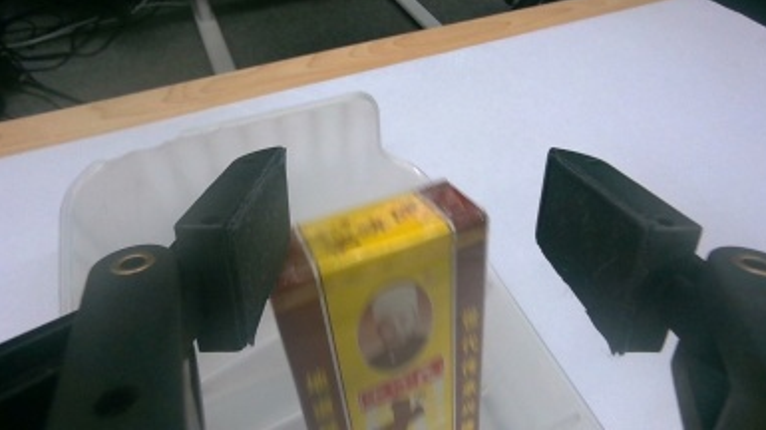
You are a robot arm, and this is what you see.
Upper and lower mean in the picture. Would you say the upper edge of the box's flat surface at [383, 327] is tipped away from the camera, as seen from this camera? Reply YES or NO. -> NO
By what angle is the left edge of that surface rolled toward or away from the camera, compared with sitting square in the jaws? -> Toward the camera by 22°
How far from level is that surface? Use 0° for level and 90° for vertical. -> 63°
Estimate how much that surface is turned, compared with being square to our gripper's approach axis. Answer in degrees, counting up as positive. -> -5
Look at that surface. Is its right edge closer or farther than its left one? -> Farther
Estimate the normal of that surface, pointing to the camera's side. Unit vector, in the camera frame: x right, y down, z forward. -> [0.37, 0.42, -0.83]
